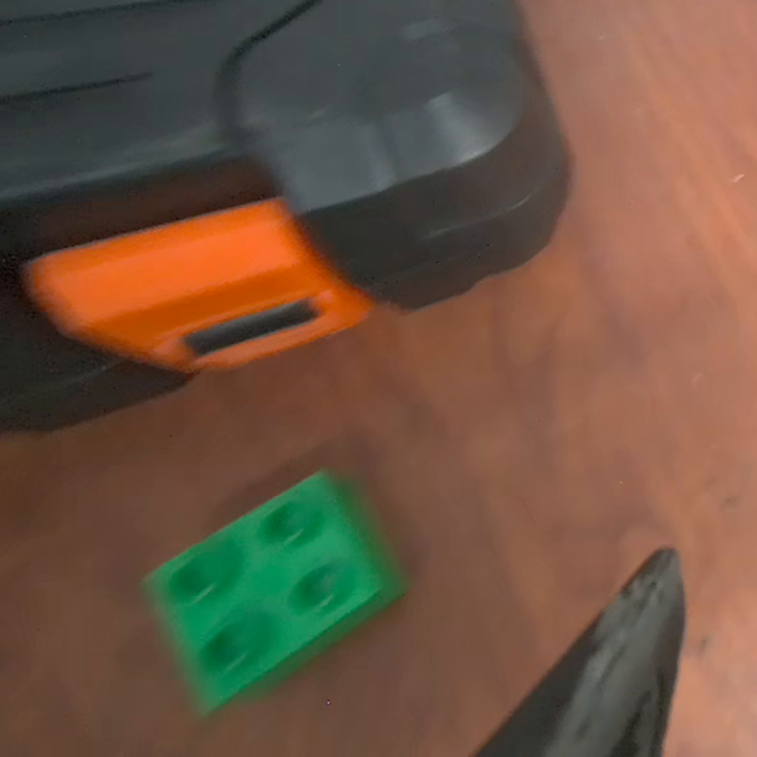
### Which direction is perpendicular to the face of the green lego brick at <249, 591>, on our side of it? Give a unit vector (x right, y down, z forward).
x=-0.34, y=-0.19, z=-0.92

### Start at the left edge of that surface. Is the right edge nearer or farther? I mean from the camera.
nearer

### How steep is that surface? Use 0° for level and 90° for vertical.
4 degrees

